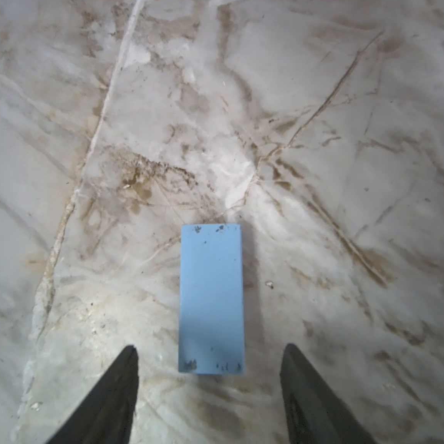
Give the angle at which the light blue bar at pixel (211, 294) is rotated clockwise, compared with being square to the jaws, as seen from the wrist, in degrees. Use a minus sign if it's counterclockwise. 1
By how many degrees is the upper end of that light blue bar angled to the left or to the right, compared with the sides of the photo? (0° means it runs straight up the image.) 0 deg
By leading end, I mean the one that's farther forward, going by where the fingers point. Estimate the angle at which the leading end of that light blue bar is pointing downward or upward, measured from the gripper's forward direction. 49 deg up
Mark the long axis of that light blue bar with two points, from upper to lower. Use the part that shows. (211, 224) and (210, 374)
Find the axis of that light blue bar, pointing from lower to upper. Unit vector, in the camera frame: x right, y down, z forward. x=0.00, y=-0.98, z=0.20
